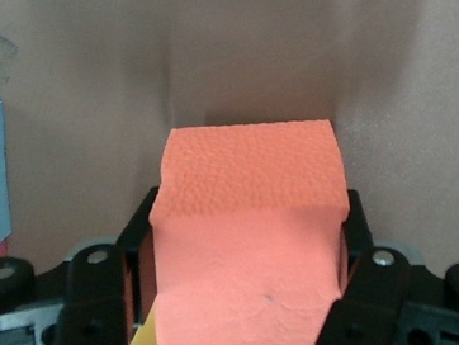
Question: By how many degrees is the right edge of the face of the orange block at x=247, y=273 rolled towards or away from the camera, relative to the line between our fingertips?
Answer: 2 deg away.

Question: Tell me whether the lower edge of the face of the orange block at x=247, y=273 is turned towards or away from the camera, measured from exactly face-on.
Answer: Away.

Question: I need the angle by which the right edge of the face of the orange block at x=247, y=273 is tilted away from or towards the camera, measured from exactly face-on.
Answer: 2 deg towards.

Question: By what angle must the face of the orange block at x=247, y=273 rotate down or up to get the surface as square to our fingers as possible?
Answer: Turn it 7 deg up.

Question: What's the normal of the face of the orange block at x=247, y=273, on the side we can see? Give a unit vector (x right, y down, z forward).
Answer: x=-0.06, y=0.44, z=-0.89

